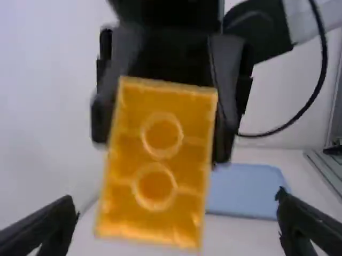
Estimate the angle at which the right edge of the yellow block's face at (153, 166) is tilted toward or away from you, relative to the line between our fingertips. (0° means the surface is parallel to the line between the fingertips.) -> 0 degrees
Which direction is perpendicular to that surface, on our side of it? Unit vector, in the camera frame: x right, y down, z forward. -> x=-0.03, y=-0.08, z=-1.00
